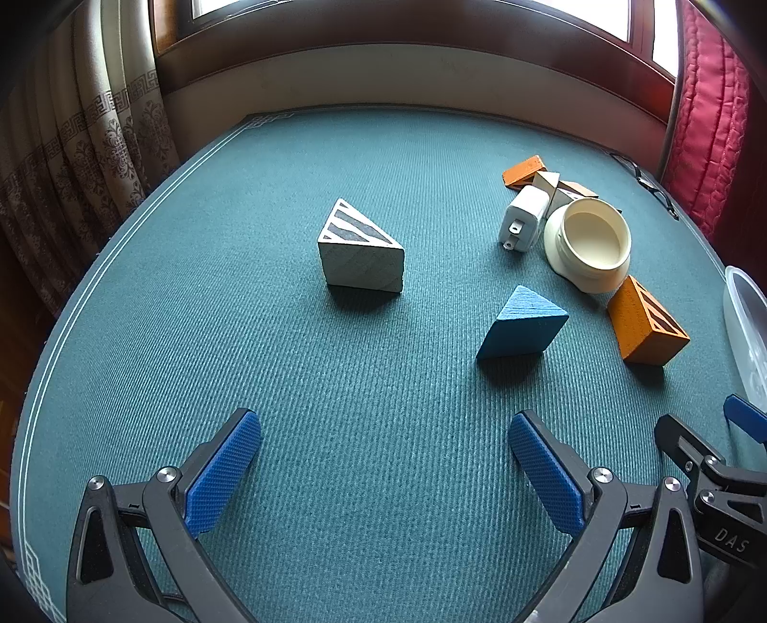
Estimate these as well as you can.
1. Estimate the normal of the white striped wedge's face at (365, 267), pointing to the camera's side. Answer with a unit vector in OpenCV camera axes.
[-0.16, 0.77, -0.62]
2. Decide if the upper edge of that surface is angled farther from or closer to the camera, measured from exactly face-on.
Closer to the camera.
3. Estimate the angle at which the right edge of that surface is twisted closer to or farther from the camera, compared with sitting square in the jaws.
Closer to the camera by 9°.
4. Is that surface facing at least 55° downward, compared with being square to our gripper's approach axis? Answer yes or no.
No.
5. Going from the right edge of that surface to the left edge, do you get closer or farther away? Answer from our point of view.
Farther away.
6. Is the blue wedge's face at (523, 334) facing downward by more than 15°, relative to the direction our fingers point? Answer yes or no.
Yes.
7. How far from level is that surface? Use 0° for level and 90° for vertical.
88°.
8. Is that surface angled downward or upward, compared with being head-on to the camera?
Downward.
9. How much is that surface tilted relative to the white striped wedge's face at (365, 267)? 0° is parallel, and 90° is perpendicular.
13°.
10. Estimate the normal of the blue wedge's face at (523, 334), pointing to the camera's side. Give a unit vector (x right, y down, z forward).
[0.07, 0.77, -0.64]
